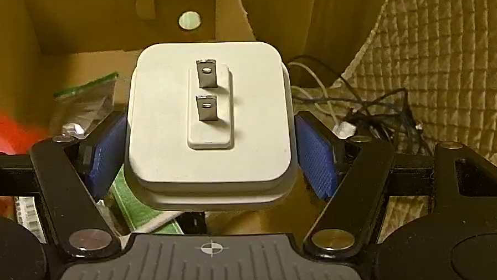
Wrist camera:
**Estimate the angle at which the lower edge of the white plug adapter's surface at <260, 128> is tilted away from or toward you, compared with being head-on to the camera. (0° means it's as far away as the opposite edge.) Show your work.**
Normal (right, down, forward): x=0.05, y=-0.37, z=-0.93
Result: 24 degrees toward me.

